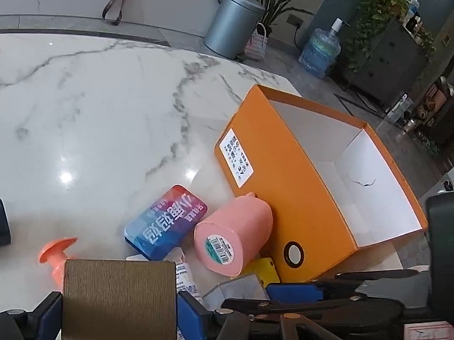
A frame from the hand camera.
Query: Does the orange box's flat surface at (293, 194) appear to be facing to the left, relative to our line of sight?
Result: yes
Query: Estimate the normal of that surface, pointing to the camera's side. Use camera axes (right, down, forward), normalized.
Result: (-0.79, -0.02, -0.62)
